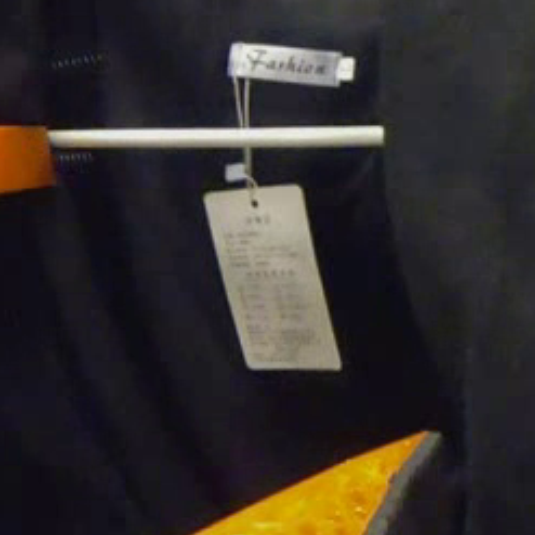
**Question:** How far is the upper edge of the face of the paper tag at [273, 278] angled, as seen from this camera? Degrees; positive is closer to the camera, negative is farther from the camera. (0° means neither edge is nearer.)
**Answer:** 16

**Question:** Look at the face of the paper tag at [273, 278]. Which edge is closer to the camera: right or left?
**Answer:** Right.

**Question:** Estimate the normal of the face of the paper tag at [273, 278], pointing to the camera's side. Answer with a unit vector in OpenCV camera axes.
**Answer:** (-0.29, 0.25, -0.92)

